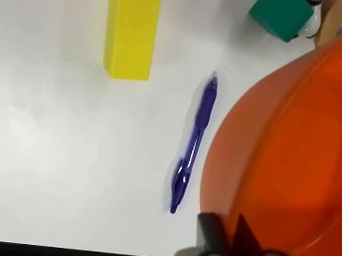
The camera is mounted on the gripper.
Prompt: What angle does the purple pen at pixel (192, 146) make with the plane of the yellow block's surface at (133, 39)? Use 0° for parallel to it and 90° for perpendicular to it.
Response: 5 degrees

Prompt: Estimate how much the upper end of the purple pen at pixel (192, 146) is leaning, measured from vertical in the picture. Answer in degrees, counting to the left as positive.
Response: -19

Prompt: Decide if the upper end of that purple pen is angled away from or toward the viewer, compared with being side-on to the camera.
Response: toward

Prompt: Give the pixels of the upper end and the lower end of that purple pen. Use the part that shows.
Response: (216, 76) and (170, 212)

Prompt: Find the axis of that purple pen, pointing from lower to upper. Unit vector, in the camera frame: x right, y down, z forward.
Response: [0.26, -0.88, -0.38]

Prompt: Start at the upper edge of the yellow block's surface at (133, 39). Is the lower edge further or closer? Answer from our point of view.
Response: further

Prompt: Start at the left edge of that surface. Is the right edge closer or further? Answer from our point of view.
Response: further

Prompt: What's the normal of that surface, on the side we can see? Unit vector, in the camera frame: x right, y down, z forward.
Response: [0.27, 0.53, -0.80]

